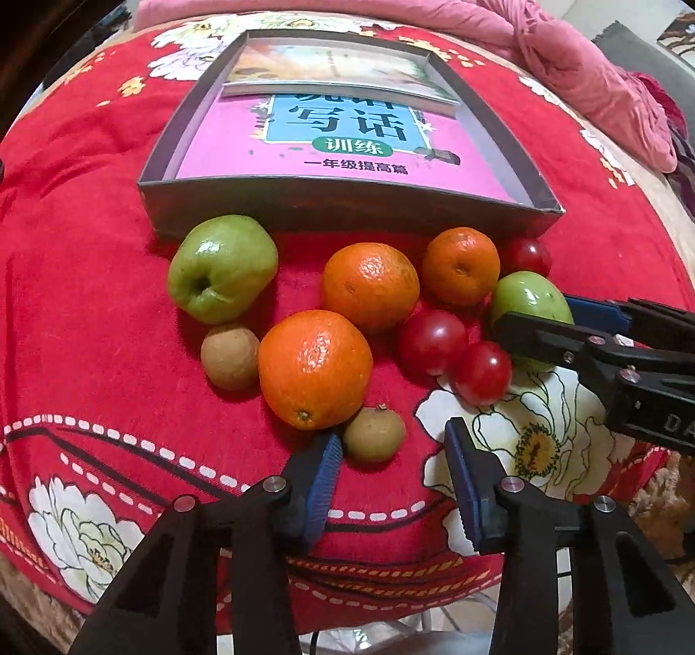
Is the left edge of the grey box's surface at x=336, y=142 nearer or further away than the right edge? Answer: Nearer.
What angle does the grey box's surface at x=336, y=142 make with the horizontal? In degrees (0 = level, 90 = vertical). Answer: 2 deg.
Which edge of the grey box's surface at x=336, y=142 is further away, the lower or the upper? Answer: Upper.
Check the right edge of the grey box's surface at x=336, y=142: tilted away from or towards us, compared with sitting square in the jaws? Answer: Away.
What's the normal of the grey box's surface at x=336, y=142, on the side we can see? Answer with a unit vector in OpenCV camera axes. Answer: x=0.17, y=-0.39, z=-0.90
